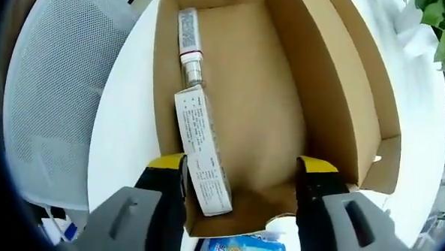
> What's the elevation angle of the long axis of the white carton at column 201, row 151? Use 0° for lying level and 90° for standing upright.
1 deg
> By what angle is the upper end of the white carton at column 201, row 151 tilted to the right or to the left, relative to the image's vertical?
14 deg to the left
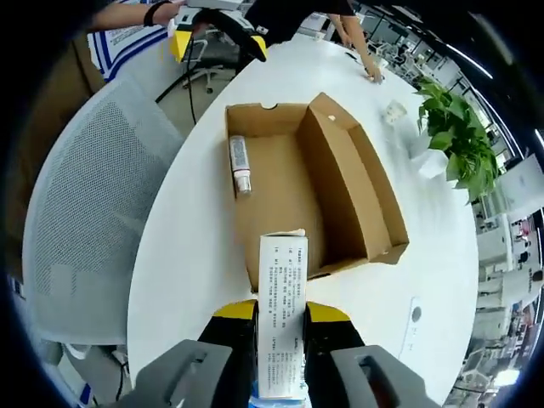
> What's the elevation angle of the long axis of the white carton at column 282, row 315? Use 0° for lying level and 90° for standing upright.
2 deg
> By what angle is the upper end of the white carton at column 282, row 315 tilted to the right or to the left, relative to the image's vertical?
2 deg to the right
